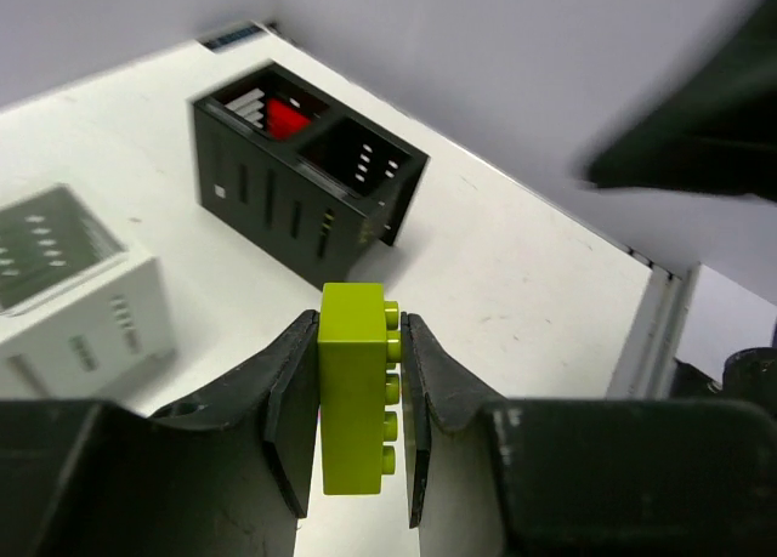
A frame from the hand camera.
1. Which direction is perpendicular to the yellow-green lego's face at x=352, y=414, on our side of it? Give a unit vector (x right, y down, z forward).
[0.05, 0.51, -0.86]
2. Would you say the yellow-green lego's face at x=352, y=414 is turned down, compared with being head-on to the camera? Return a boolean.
true
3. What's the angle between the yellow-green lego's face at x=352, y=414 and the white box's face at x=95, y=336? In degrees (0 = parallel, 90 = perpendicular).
56 degrees
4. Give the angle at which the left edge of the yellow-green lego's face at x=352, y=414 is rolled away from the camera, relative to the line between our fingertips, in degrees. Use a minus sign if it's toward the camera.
-3
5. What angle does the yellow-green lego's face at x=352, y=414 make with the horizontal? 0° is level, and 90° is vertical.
67 degrees
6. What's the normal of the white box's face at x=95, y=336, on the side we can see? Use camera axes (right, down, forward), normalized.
[0.75, 0.61, -0.24]
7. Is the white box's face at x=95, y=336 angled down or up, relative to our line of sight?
down
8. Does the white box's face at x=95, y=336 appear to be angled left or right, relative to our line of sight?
right
